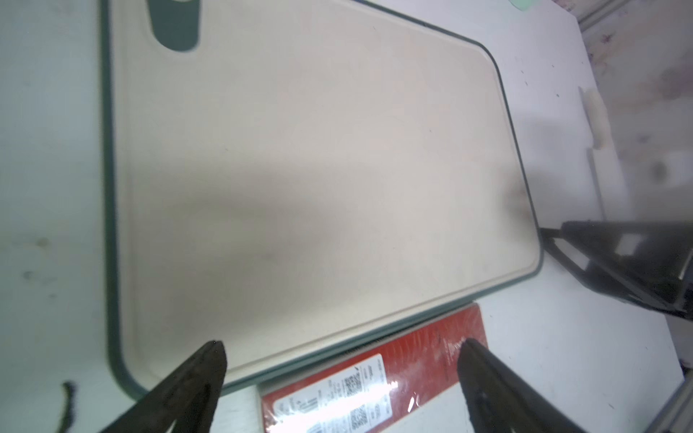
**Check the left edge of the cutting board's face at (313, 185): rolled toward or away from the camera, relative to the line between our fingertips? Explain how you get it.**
Normal (right, down, forward): (0.44, -0.17, -0.88)
Line between the fingertips: (1.00, 0.00, 0.01)
Result: toward the camera

